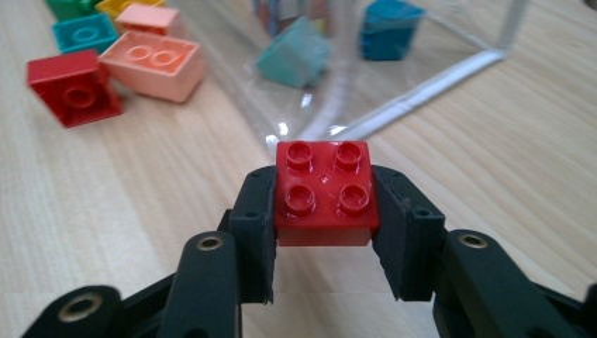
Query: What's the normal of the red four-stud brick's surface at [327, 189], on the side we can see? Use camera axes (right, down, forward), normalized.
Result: [-0.01, -0.53, -0.85]
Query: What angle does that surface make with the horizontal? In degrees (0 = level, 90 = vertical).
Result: 4 degrees
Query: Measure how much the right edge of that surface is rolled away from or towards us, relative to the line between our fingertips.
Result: 1 degree towards
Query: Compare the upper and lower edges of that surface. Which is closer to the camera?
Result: lower
